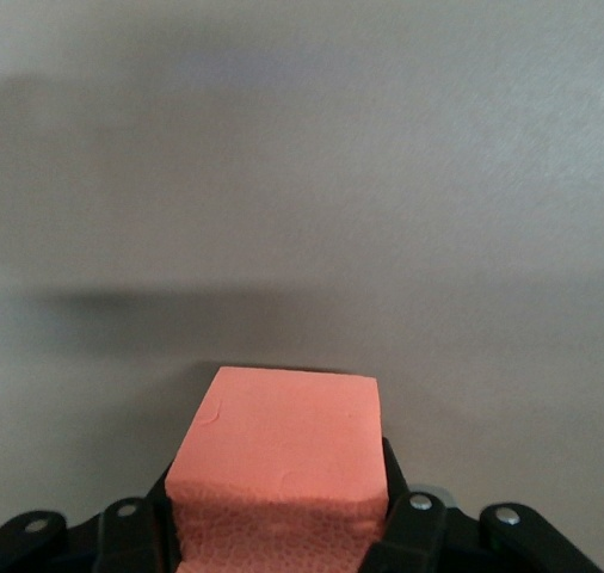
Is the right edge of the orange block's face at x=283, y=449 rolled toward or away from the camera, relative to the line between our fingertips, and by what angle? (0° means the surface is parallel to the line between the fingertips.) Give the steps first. Normal (right, down, forward): [0.03, -0.95, -0.32]
Line between the fingertips: [1.00, -0.01, -0.03]
Result: Away by 3 degrees
